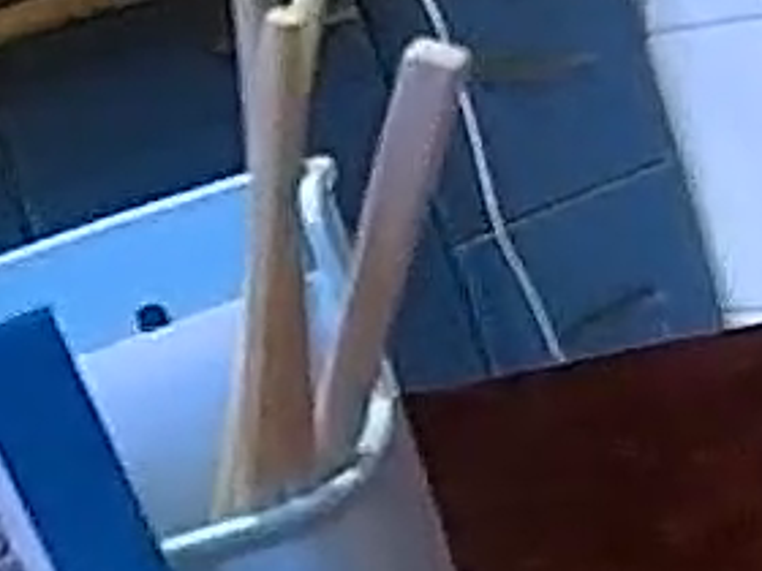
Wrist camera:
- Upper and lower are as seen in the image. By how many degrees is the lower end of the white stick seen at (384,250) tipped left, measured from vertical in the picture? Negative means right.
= 15
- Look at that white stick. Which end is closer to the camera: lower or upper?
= The upper end
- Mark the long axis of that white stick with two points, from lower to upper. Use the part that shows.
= (330,465) and (441,39)
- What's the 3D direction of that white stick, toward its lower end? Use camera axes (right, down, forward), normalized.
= [-0.21, 0.87, 0.44]
